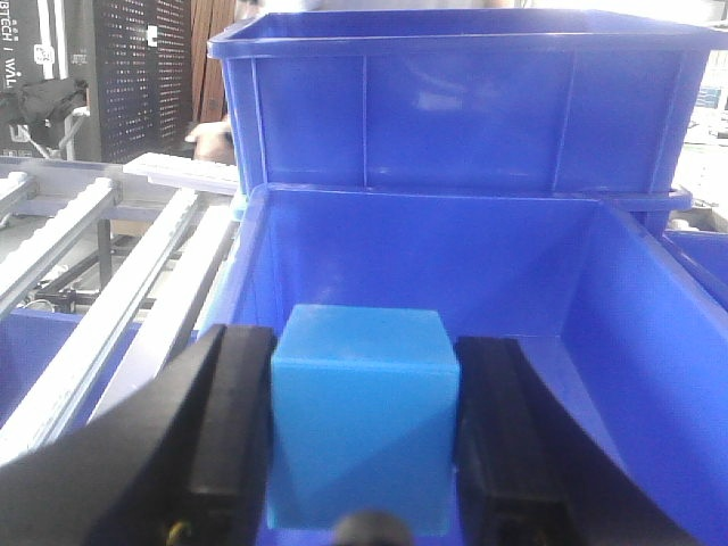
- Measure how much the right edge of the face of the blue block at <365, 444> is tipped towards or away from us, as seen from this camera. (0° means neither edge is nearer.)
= 1° towards.
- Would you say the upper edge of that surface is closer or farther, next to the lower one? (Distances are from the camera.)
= Closer.
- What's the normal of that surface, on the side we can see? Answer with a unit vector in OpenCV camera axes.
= x=-0.02, y=0.29, z=-0.96
